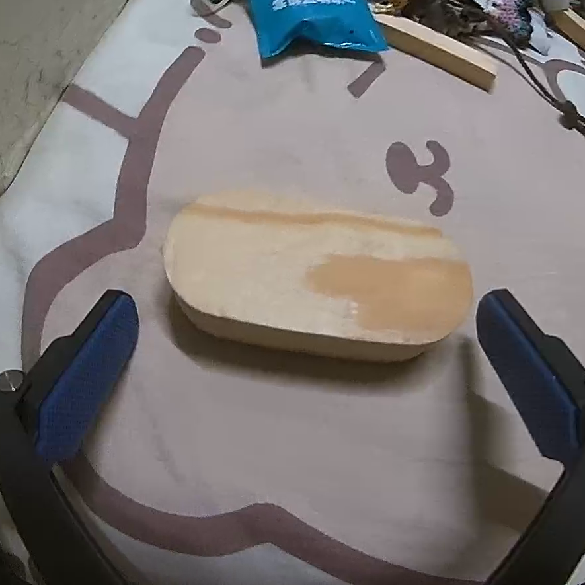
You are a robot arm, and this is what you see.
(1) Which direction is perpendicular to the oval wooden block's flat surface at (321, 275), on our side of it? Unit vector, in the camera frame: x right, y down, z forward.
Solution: x=0.06, y=-0.39, z=-0.92
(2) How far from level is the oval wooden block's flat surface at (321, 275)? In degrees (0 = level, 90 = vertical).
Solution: 3°.
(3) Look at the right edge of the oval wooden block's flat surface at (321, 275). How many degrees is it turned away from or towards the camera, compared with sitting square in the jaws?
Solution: Away by 4°.
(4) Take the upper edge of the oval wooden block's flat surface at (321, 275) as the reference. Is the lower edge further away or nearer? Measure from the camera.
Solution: Nearer.
